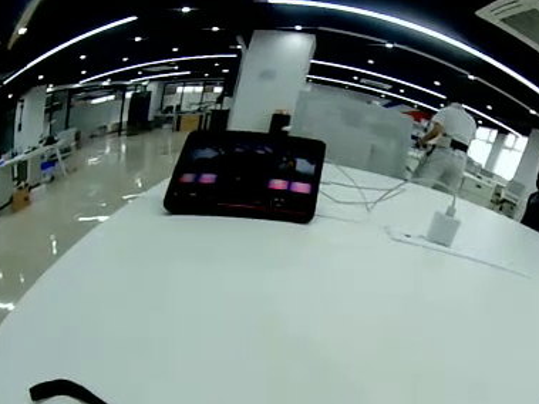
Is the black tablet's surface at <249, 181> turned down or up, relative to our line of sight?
up
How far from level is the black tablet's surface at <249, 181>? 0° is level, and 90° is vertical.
49°
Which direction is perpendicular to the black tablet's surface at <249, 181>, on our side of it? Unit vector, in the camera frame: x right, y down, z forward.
(-0.01, -0.42, -0.91)
